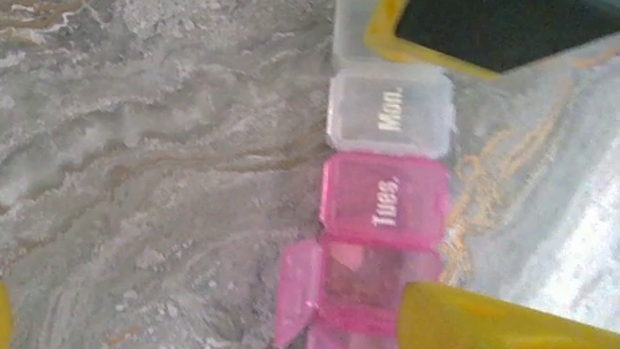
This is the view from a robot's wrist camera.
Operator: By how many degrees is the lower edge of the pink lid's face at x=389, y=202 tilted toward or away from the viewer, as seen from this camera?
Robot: Away by 4°
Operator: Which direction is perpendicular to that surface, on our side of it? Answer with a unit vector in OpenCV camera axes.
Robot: x=0.07, y=0.02, z=-1.00
